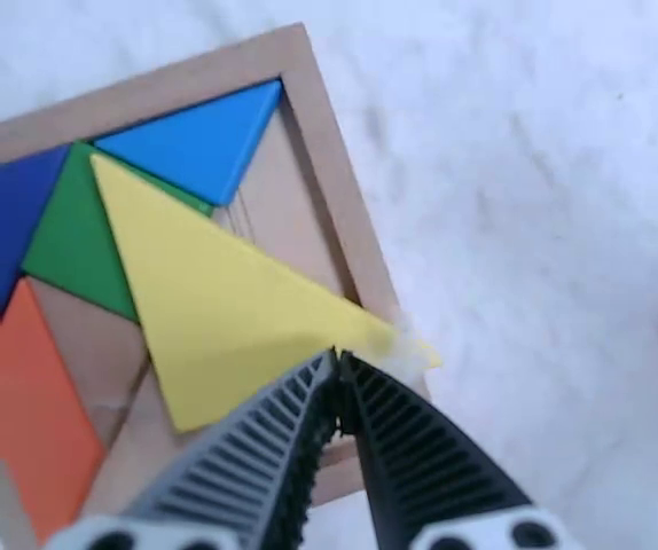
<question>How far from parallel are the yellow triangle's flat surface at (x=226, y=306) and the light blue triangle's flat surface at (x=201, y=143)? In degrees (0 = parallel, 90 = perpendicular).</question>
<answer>4°</answer>
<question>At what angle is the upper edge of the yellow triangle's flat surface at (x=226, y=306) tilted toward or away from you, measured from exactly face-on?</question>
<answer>11° toward</answer>
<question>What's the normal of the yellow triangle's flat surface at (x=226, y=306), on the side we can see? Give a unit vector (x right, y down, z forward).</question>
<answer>[0.01, 0.13, -0.99]</answer>
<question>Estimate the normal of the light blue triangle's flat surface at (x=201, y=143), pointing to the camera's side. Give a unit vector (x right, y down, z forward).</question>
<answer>[-0.02, 0.07, -1.00]</answer>
